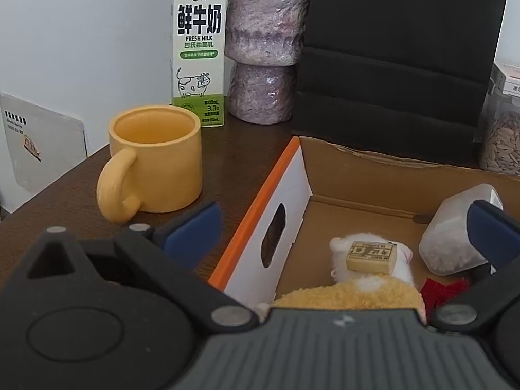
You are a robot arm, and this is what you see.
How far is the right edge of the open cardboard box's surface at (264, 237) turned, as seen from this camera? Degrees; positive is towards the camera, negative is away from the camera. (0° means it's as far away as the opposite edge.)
-69

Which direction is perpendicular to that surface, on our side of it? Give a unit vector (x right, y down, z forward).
(0.93, -0.01, -0.37)

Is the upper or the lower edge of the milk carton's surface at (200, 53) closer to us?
Upper

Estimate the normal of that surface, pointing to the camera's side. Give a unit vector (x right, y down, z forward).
(0.29, 0.54, -0.79)

